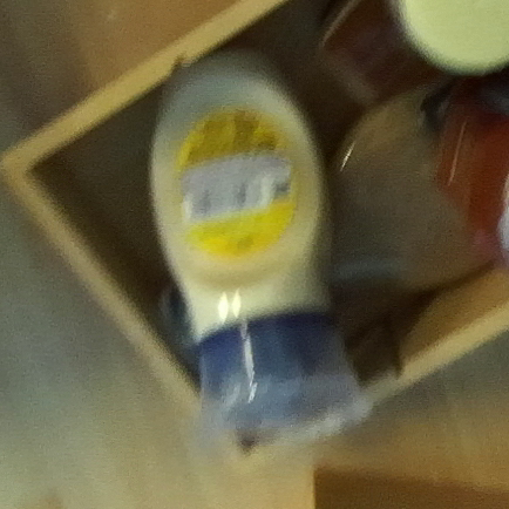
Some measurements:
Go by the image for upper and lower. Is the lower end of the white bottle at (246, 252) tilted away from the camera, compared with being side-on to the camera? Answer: nope
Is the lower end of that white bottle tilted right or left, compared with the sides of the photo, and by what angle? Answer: 11 deg right
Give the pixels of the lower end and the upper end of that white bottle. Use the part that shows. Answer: (285, 445) and (206, 55)
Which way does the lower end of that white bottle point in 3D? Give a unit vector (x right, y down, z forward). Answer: x=0.18, y=0.91, z=-0.38
